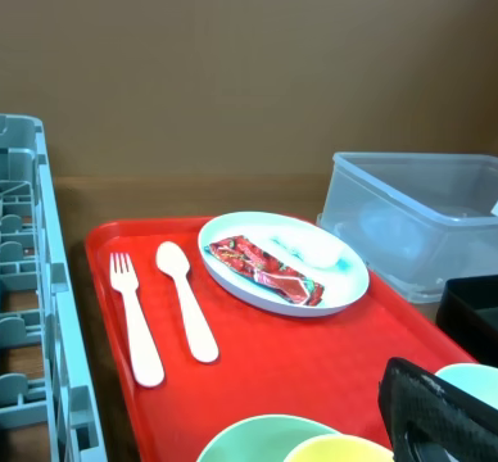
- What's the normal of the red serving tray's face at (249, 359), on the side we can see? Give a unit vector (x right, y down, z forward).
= x=0.22, y=-0.85, z=-0.47
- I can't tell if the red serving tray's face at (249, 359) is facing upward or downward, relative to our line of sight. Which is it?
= up
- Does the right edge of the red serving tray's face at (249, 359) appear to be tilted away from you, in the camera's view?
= yes
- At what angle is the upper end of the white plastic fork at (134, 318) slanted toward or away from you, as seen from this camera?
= away by 47°
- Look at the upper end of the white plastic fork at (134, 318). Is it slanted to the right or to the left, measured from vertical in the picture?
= left
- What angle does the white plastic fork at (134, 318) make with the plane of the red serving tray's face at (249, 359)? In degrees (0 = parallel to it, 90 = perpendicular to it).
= 0°
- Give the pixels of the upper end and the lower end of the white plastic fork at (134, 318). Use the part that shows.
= (117, 252) and (152, 386)
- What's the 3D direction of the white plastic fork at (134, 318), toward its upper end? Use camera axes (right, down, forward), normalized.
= x=-0.39, y=-0.52, z=0.76
